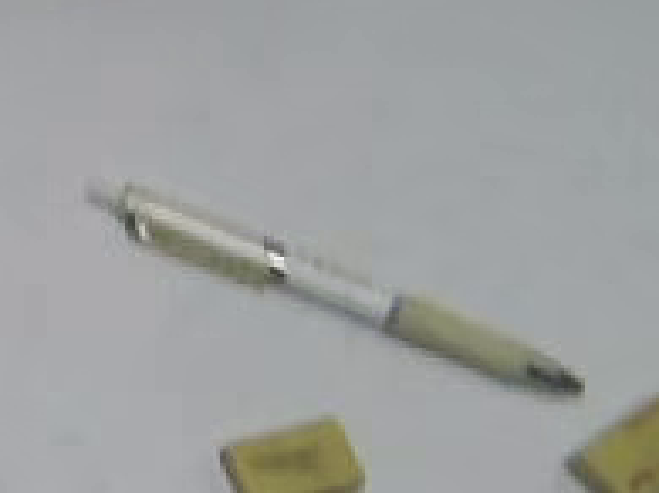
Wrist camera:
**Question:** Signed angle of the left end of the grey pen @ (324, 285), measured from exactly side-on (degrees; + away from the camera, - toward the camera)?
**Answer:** -1

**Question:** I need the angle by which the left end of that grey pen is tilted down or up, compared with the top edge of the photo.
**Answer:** Up by 21 degrees

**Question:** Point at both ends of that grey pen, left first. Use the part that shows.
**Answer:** (91, 194) and (582, 387)

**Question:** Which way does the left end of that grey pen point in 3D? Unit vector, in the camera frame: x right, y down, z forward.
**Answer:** x=-0.92, y=-0.40, z=-0.01

